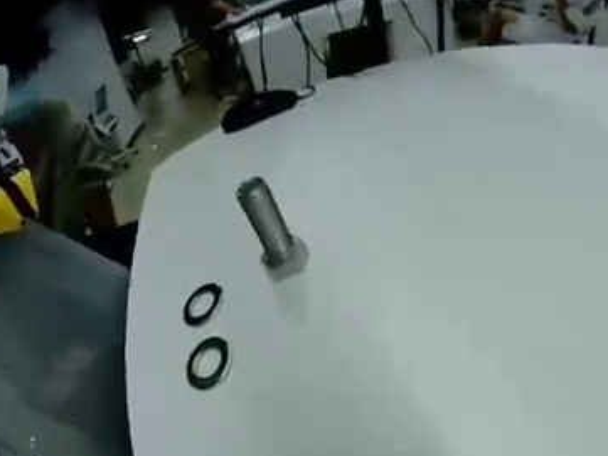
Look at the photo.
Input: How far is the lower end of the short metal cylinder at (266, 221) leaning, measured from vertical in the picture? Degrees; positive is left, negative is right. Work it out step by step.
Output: Ends: lower (286, 262); upper (248, 180)
Result: -25
